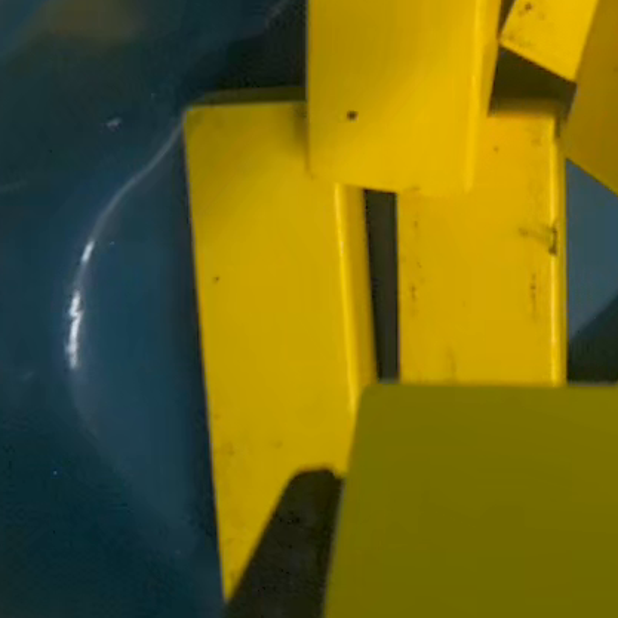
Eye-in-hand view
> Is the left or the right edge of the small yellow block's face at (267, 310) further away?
Left.
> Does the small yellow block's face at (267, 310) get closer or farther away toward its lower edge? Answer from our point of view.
Farther away.
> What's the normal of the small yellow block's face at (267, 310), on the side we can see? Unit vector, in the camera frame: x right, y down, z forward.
x=-0.34, y=0.39, z=-0.86
